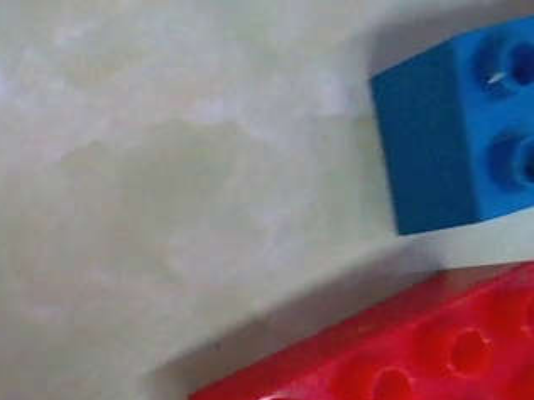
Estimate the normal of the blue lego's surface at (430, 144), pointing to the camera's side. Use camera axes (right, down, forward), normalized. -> (-0.78, 0.18, -0.60)
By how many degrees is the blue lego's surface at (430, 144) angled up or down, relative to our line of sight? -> 10 degrees down
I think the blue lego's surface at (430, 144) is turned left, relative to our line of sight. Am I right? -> yep
